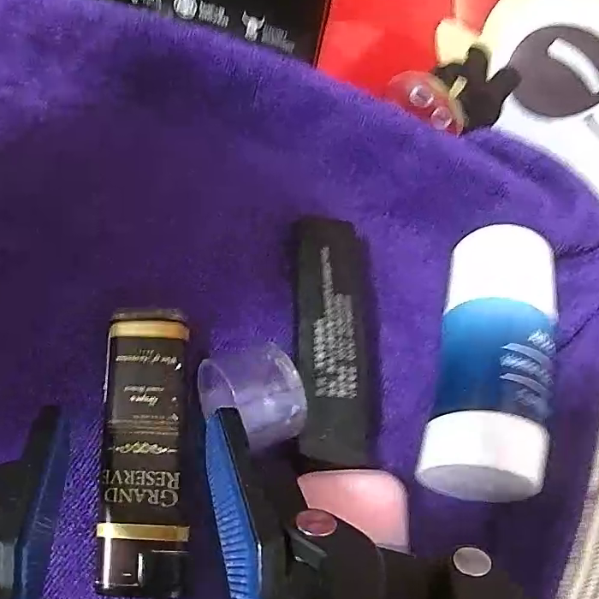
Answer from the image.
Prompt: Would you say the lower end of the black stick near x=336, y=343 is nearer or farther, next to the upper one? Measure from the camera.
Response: nearer

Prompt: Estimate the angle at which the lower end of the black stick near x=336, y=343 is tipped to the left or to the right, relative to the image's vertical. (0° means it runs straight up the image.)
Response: right by 5 degrees

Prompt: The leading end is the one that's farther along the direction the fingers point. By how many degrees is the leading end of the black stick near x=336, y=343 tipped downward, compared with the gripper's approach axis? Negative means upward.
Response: -46

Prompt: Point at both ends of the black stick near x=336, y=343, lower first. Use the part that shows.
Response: x=343, y=470 and x=321, y=217

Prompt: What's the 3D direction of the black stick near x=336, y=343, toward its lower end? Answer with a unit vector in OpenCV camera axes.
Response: (0.07, 0.88, -0.47)

